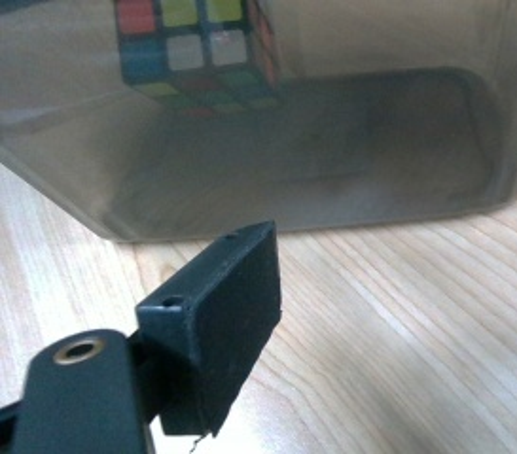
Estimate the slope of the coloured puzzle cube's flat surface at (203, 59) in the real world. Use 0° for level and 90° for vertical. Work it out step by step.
Normal (right, down, forward): x=-0.12, y=0.81, z=-0.57
Up: x=-0.31, y=-0.63, z=-0.71
Result: 86°
